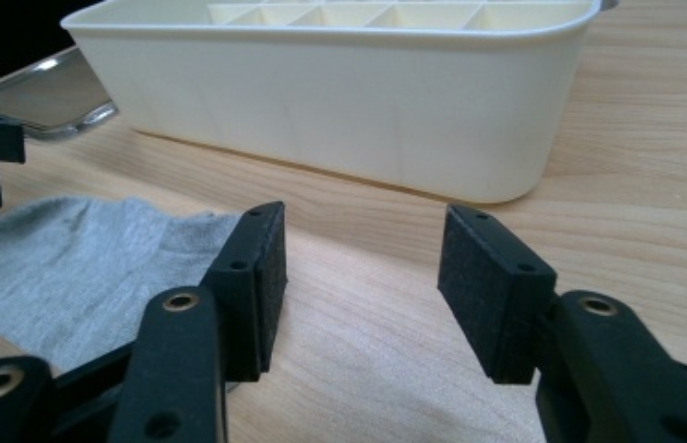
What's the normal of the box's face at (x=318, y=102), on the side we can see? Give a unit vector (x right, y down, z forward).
(-0.46, 0.69, -0.56)

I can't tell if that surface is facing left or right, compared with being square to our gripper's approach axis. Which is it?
Left.

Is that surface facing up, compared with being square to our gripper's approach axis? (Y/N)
N

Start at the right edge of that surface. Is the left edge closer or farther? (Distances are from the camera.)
Farther.

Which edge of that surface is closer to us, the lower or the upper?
Upper.

